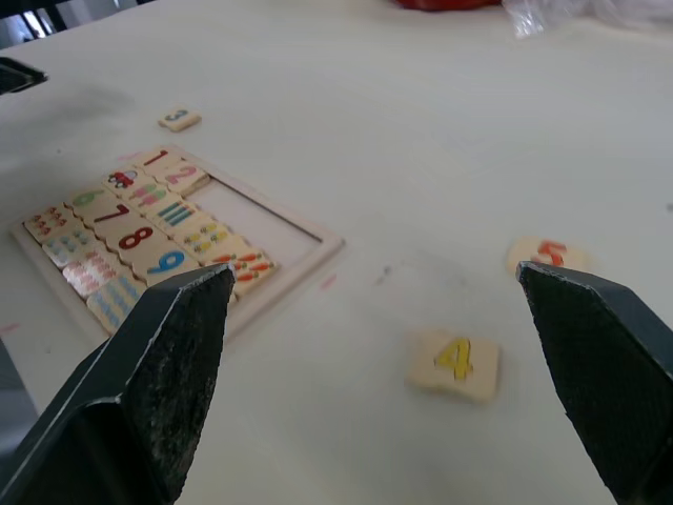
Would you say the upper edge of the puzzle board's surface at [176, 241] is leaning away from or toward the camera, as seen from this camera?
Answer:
Away from the camera
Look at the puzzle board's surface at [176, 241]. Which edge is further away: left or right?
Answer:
The left edge
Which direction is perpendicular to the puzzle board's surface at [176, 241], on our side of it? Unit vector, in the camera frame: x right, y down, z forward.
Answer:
[-0.10, -0.70, -0.71]
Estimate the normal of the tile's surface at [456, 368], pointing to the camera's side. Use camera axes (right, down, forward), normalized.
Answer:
[-0.14, -0.71, -0.70]
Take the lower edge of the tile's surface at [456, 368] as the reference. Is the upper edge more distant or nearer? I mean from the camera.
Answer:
More distant
